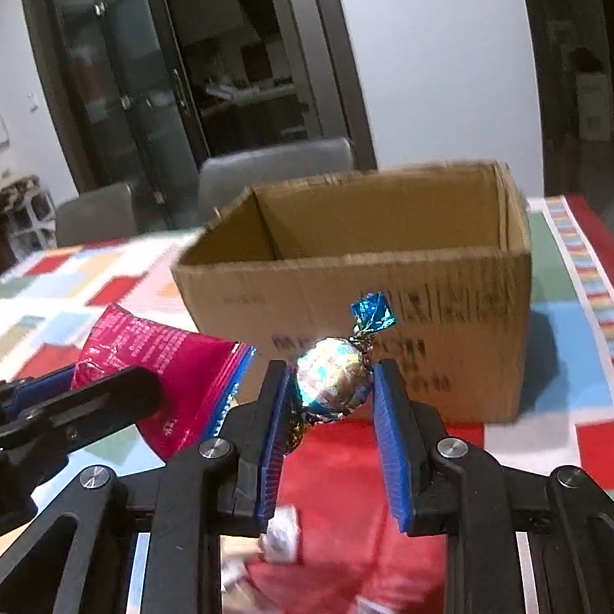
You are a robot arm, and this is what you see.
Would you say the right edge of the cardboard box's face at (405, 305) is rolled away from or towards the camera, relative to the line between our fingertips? Towards.
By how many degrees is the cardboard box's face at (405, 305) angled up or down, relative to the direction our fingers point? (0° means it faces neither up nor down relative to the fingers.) Down by 20°.
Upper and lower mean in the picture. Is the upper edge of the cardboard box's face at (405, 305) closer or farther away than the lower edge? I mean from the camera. Closer.
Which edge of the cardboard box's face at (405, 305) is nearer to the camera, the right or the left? Right.
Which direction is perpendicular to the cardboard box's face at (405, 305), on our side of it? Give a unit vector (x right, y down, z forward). (-0.31, 0.63, -0.71)
